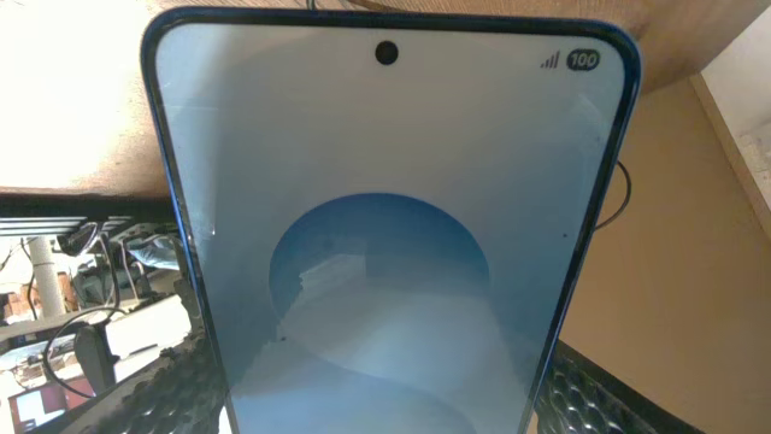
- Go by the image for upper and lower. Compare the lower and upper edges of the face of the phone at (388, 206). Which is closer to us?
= the upper edge
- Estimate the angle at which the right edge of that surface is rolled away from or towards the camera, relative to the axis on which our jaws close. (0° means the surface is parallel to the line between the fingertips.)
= towards the camera by 1 degree
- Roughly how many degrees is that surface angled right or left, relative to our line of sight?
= left by 1 degree
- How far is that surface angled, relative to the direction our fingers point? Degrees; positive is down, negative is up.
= 1
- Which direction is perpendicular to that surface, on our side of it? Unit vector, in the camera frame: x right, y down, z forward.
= x=-0.03, y=0.46, z=-0.89
